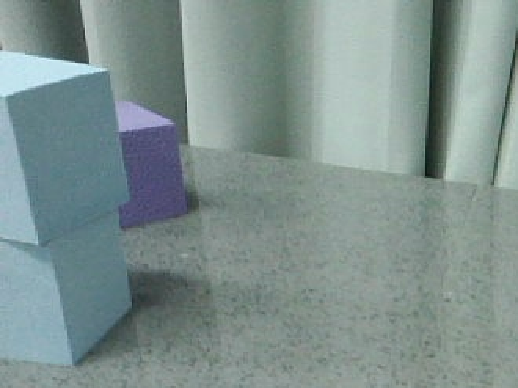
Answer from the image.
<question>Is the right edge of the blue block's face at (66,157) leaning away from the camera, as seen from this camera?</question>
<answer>Yes</answer>
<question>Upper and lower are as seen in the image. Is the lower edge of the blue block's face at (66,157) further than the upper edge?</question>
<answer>Yes</answer>
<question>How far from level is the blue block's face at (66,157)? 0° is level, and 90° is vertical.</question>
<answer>90 degrees</answer>
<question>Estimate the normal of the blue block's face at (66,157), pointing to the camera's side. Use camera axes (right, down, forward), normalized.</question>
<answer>x=0.90, y=0.13, z=-0.41</answer>
